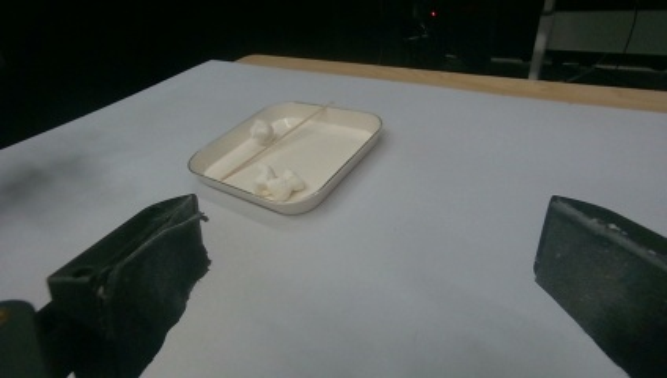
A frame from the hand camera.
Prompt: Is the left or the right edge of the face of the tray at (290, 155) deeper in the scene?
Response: Left

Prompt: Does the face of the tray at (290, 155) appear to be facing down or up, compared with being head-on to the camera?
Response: Up

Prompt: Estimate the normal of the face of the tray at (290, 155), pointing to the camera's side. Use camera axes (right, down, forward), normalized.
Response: x=-0.15, y=-0.78, z=-0.61

